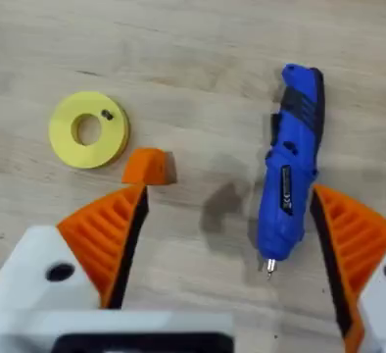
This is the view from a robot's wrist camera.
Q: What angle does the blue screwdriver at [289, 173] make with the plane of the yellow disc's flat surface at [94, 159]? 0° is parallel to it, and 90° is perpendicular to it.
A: 3°.
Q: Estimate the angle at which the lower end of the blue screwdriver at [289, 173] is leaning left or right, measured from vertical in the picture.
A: 10° left.
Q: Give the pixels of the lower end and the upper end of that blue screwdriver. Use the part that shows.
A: [270, 278] and [309, 65]
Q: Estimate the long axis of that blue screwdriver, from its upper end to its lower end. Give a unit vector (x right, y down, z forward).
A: (-0.21, 0.98, -0.07)
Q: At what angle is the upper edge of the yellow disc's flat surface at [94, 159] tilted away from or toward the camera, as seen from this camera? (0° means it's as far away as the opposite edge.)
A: 6° away from the camera.
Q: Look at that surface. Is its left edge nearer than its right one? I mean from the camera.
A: No.
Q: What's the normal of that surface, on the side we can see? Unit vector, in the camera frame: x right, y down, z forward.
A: (-0.17, -0.05, -0.98)
